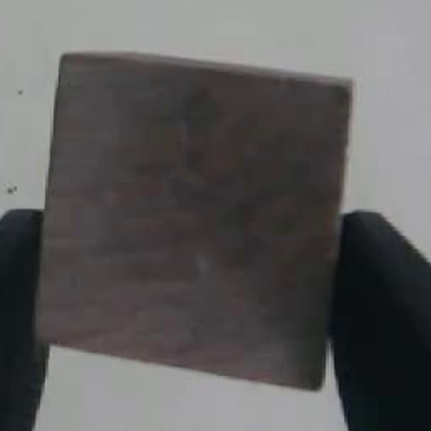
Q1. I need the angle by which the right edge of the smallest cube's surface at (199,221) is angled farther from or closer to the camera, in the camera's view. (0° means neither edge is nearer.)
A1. 4 deg closer to the camera

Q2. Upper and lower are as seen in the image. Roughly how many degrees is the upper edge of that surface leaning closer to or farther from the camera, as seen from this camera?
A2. 11 deg closer to the camera

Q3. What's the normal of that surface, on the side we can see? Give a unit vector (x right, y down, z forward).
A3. x=-0.05, y=0.19, z=-0.98

